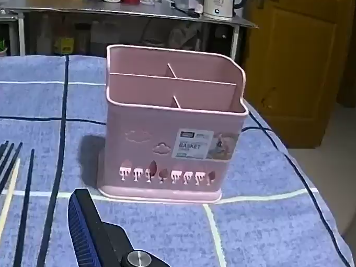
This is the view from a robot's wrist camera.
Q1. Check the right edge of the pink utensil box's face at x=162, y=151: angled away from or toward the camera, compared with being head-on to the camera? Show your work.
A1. Normal (right, down, forward): (0.18, 0.53, -0.83)
Result: away

